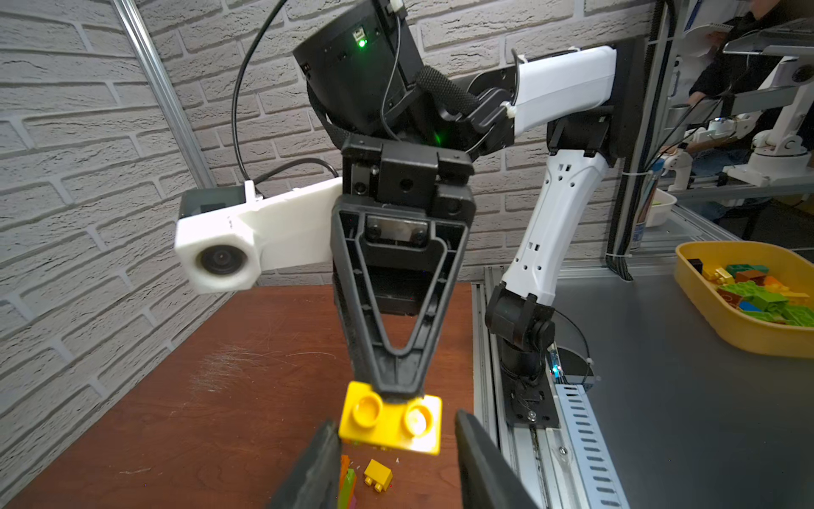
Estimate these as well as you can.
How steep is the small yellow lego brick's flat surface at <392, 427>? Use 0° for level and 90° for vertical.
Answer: 34 degrees
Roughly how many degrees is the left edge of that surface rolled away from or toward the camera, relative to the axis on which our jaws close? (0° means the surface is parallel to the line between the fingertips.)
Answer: 1 degree toward
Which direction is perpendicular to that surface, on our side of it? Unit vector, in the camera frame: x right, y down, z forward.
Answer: (0.03, -0.48, -0.88)
